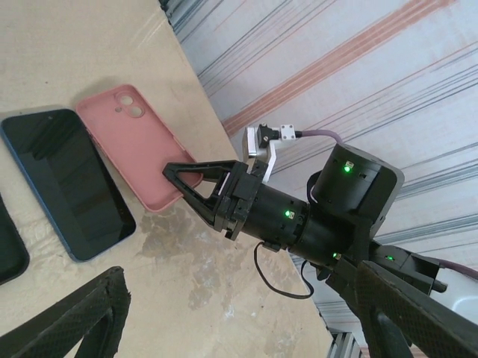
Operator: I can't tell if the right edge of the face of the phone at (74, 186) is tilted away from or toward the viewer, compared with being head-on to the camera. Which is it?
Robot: Away from the viewer
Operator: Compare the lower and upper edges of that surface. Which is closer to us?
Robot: The lower edge
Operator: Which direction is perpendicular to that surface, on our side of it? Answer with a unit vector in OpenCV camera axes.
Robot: [0.73, -0.33, -0.60]
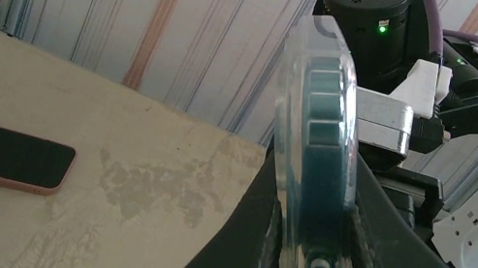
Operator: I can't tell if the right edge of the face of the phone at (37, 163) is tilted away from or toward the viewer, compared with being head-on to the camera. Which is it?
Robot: Away from the viewer
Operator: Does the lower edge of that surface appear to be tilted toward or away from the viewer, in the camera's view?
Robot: Toward the viewer
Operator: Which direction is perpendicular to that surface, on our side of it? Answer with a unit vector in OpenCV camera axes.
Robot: [0.43, -0.68, -0.60]
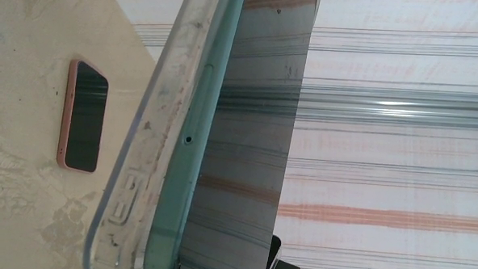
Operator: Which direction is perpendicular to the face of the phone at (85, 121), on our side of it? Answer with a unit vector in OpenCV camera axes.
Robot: [0.98, 0.05, -0.20]
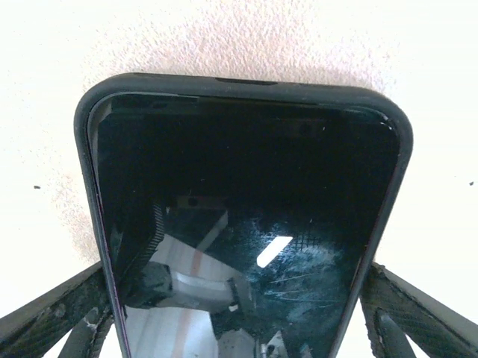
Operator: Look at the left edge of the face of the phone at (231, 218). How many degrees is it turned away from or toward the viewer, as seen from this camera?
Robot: 3 degrees away from the viewer
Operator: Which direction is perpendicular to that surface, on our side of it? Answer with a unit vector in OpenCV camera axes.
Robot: [-0.03, 0.42, -0.91]
